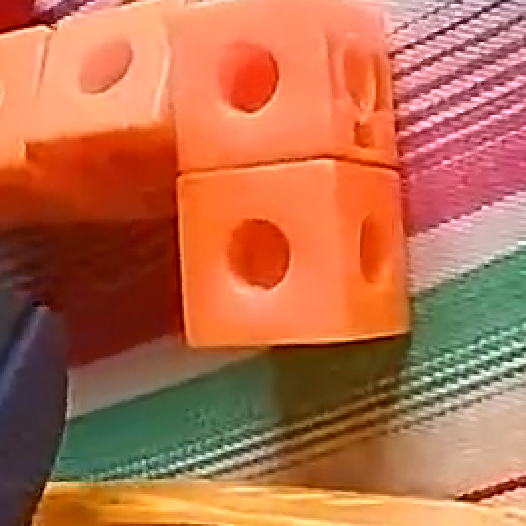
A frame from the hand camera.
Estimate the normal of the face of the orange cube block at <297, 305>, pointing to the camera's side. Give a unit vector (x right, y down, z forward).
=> [-0.44, 0.01, -0.90]
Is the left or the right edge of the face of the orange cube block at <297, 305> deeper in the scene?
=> Left.
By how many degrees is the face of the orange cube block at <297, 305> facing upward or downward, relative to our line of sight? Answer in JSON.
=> {"direction": "down", "degrees": 3}
